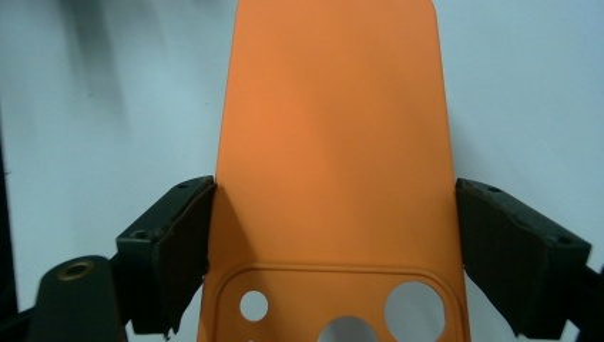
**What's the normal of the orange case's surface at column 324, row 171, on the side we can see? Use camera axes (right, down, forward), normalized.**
(-0.02, -0.30, -0.95)

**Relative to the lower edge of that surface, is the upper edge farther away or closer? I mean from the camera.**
farther away

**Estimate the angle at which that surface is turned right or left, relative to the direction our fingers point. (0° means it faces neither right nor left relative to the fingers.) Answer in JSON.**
{"direction": "left", "degrees": 2}

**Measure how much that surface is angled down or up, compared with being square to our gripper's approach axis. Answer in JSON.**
{"direction": "up", "degrees": 35}

